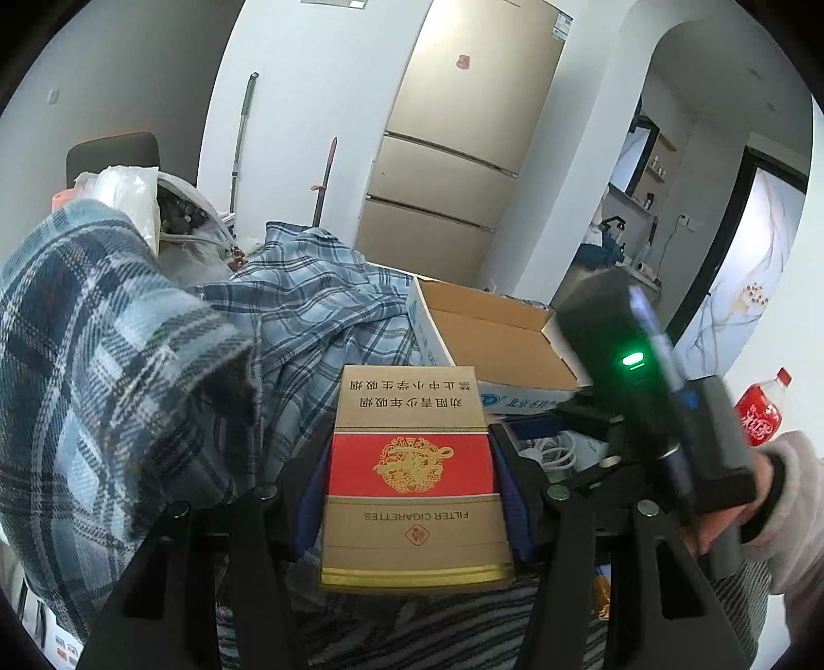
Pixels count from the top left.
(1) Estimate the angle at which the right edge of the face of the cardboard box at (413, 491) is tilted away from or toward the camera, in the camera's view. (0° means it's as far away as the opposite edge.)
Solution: 2° away
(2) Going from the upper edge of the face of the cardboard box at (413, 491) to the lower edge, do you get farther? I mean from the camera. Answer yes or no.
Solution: no
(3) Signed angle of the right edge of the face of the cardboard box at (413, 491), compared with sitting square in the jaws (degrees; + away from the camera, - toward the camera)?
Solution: 1
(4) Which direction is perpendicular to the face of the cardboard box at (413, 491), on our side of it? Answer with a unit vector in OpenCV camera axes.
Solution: x=0.02, y=-0.74, z=-0.67
